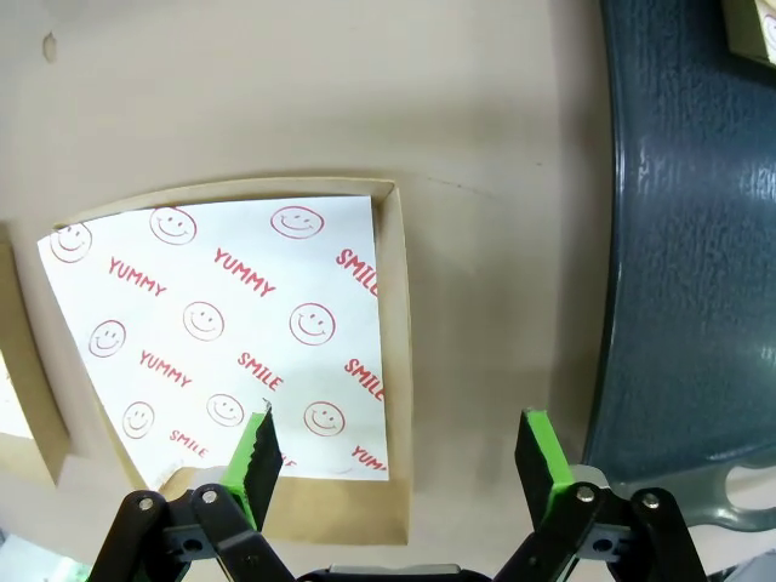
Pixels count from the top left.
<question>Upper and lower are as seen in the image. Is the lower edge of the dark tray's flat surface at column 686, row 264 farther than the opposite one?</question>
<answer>Yep.</answer>
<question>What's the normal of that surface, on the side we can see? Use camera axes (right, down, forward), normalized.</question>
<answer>[-0.06, 0.31, -0.95]</answer>
